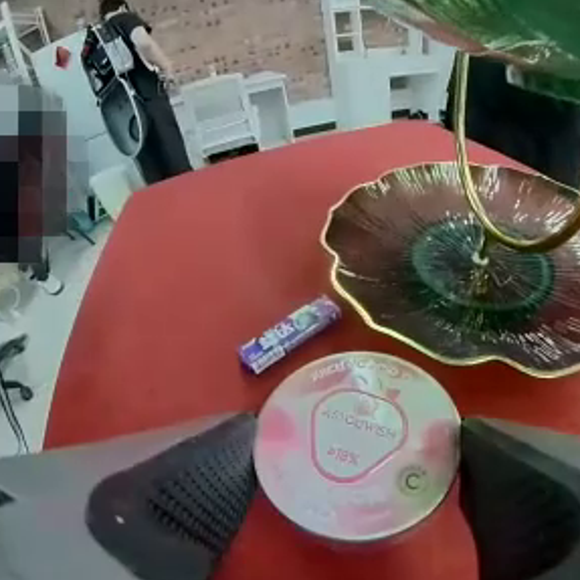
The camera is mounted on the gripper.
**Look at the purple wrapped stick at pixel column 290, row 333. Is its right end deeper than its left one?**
yep

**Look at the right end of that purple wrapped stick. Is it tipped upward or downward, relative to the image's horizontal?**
upward

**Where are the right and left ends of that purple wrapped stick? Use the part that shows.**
column 336, row 302 and column 242, row 365

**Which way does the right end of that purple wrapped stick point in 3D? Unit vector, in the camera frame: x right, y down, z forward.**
[0.83, -0.51, 0.24]

